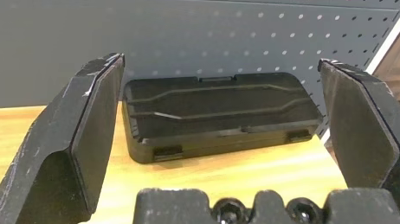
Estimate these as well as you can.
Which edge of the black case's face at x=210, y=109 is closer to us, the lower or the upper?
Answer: lower
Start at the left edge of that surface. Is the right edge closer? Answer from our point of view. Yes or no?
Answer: no
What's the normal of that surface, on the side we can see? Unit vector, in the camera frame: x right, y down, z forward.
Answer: [0.25, -0.62, -0.74]
